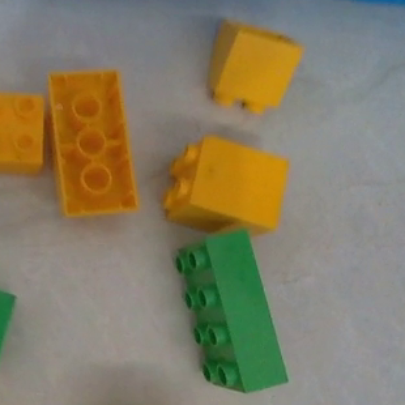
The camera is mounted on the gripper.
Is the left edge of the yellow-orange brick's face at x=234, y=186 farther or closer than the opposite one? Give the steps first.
Normal (right, down, forward): x=0.34, y=-0.24, z=-0.91
Result: Closer.
